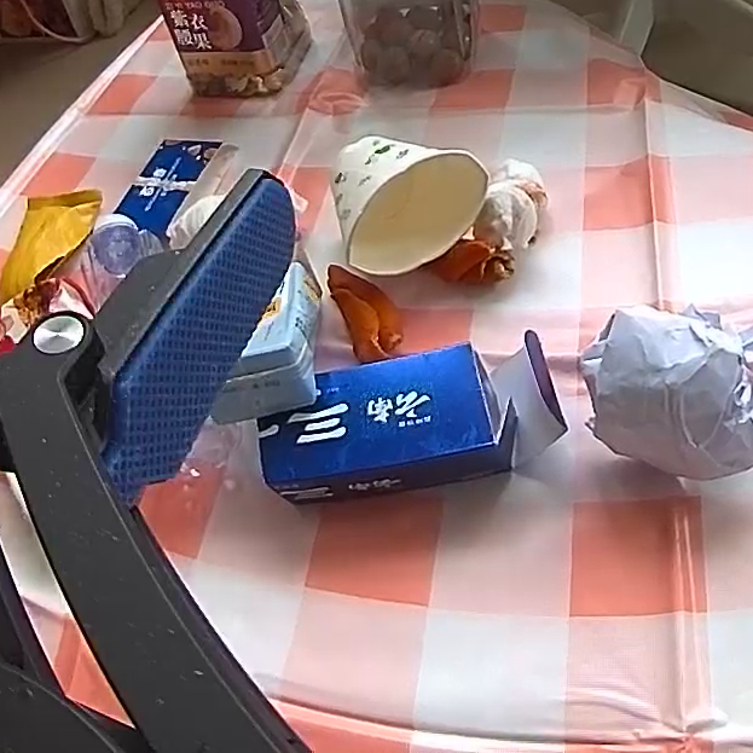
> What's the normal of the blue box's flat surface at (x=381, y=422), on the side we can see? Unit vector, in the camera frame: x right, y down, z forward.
x=-0.30, y=-0.51, z=-0.80
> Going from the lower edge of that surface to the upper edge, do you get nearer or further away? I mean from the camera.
Further away
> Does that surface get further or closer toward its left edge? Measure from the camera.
Further
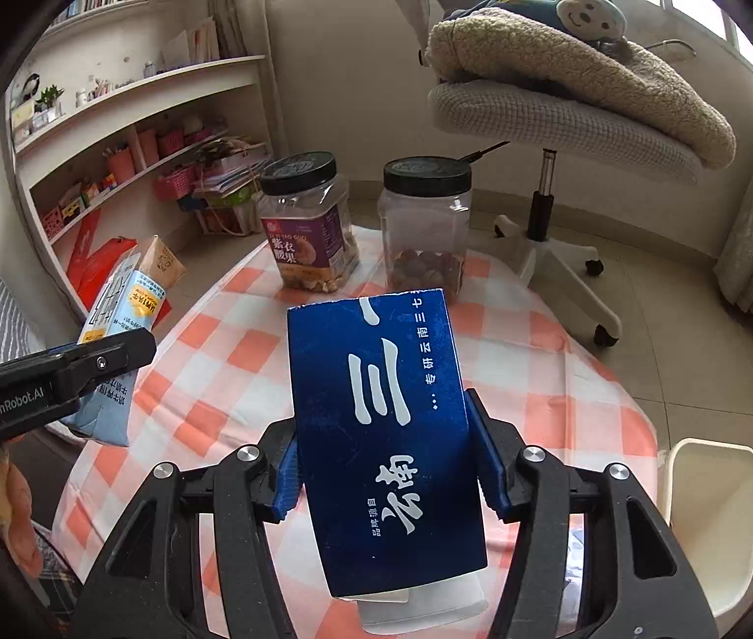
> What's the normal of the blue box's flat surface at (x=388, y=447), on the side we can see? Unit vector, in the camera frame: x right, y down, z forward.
x=-0.01, y=-0.33, z=-0.94
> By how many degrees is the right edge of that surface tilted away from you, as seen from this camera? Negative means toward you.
2
